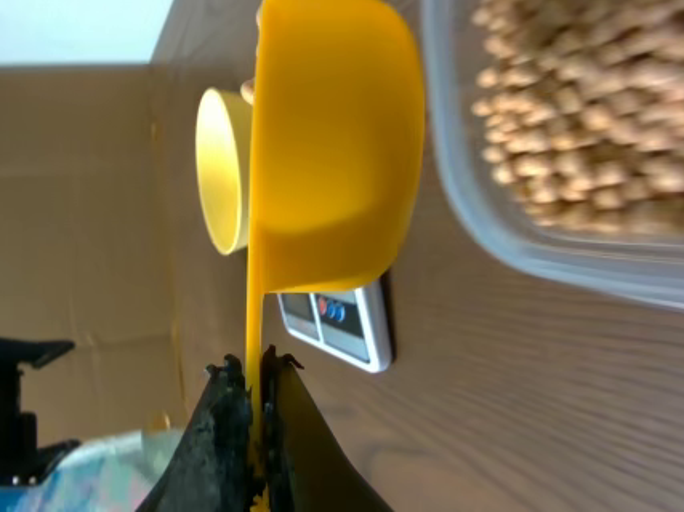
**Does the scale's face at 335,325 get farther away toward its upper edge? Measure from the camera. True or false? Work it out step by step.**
Normal (right, down, forward): (-0.86, 0.25, -0.45)
Result: false

